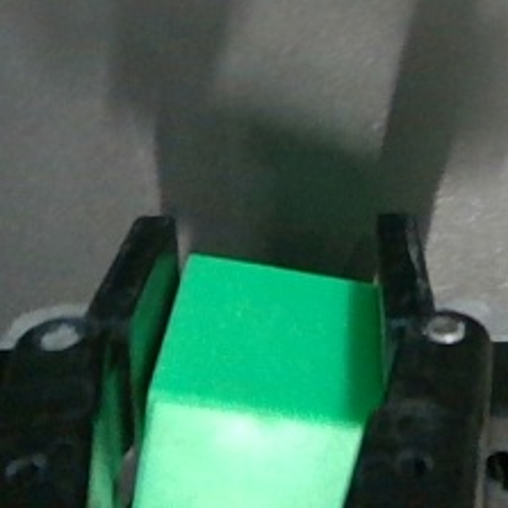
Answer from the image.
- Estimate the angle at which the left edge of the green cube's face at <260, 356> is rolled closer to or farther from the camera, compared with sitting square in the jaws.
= 6 degrees closer to the camera
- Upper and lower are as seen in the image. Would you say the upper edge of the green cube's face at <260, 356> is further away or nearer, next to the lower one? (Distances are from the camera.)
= further away
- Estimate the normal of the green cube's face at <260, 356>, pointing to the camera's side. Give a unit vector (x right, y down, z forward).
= [0.04, -0.80, -0.60]
